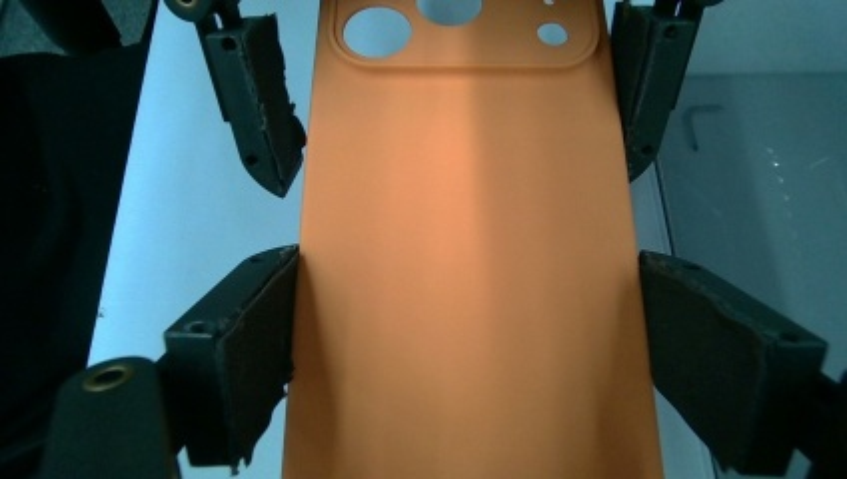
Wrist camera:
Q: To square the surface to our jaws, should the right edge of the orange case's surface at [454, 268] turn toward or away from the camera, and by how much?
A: Turn it away from the camera by 1°.
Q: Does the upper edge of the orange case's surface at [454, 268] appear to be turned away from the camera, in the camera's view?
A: Yep.
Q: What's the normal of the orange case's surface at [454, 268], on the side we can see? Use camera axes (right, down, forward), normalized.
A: x=0.00, y=-0.25, z=-0.97
